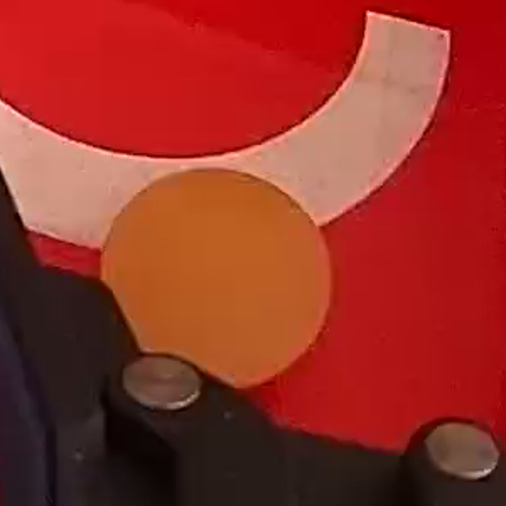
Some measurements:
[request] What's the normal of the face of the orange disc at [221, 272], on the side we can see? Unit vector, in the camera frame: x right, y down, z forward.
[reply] x=0.23, y=-0.41, z=-0.88
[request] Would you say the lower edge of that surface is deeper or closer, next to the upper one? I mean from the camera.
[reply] closer
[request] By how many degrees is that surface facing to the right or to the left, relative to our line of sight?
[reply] 13° to the right
